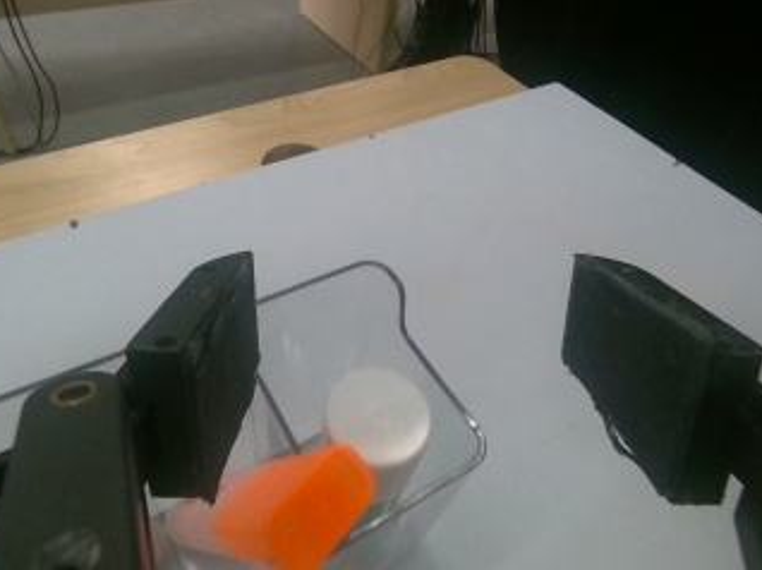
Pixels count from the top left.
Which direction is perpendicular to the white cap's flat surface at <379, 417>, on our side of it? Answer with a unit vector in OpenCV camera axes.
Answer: x=0.14, y=-0.64, z=-0.75
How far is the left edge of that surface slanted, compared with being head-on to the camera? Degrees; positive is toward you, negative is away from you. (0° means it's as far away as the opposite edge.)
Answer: 9
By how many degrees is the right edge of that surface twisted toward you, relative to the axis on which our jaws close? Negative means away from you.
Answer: -6
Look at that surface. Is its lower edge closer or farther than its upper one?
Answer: closer
